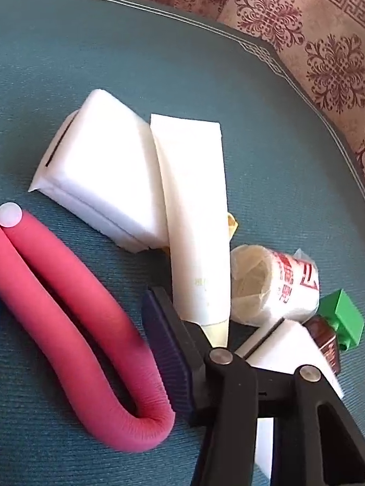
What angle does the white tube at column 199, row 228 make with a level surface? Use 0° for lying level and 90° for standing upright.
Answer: 24 degrees
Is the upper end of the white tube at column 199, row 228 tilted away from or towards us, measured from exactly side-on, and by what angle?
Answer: away by 5 degrees
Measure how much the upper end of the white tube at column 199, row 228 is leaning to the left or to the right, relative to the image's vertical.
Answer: left by 3 degrees
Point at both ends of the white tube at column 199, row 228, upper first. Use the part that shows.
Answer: column 186, row 109 and column 200, row 347
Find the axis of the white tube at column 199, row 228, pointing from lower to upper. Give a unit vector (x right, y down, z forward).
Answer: (-0.05, -1.00, 0.03)
